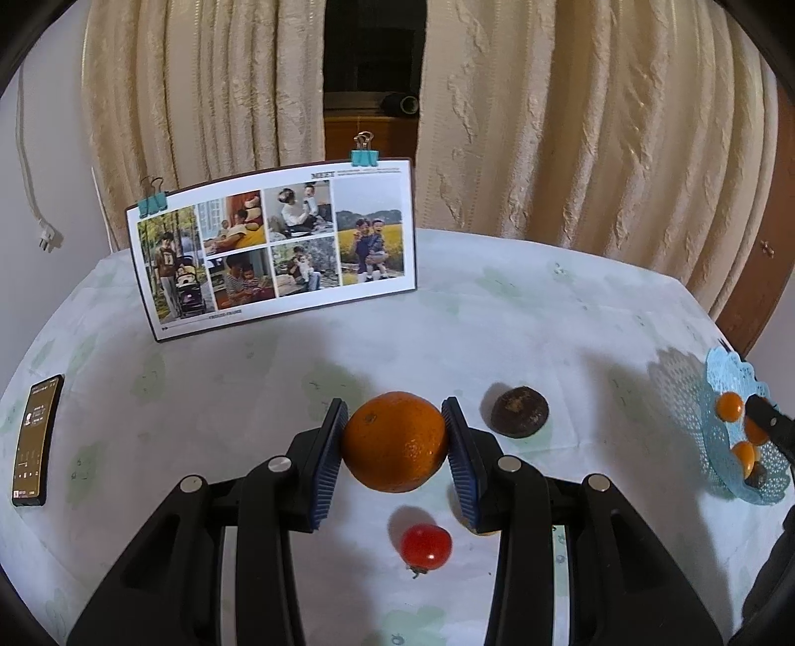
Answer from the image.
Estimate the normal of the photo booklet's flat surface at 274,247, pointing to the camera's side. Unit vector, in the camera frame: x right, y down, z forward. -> (0.35, 0.37, -0.86)
